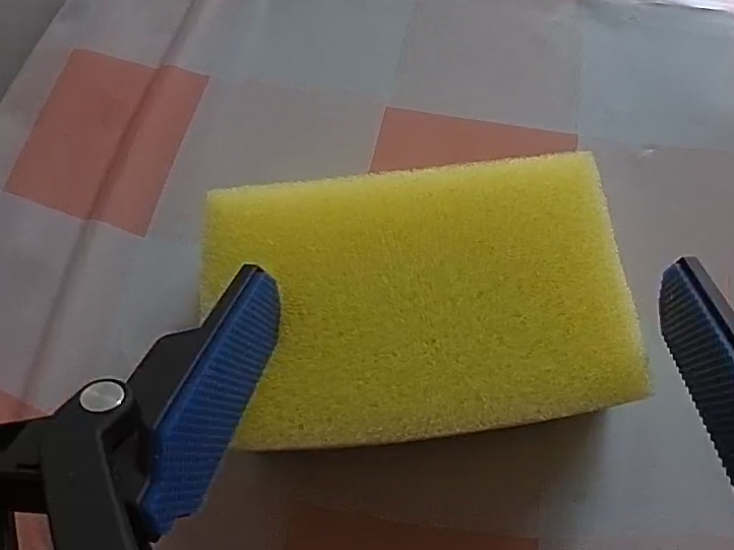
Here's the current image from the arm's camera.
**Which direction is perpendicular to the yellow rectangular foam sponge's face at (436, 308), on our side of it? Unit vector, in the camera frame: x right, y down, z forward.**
x=-0.11, y=-0.23, z=-0.97

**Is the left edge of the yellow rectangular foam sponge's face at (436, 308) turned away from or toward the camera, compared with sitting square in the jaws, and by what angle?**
1° toward the camera

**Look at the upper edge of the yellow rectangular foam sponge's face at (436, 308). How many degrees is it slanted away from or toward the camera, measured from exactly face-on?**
10° away from the camera

